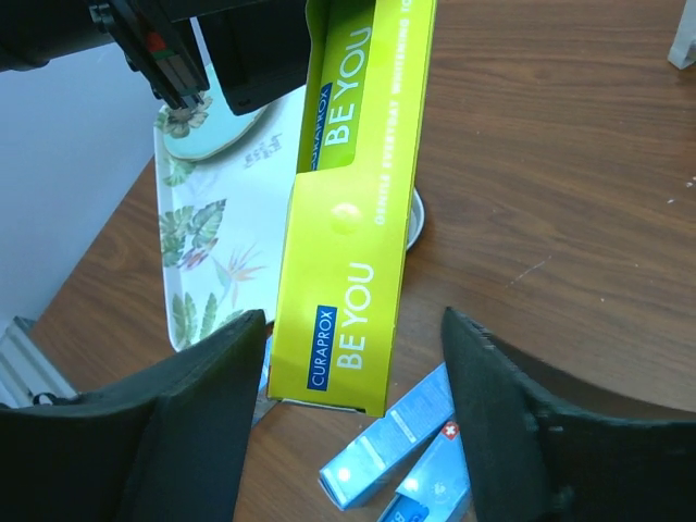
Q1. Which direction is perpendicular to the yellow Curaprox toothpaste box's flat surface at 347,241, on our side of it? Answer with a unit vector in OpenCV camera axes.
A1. x=-0.19, y=-0.17, z=-0.97

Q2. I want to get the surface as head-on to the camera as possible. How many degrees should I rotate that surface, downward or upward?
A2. Turn it 13° down.

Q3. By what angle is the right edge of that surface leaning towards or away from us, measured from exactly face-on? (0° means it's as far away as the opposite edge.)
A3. 11° towards.

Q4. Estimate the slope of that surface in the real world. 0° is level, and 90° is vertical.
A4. 20°.

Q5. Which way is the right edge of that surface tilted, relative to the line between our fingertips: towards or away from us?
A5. Towards.

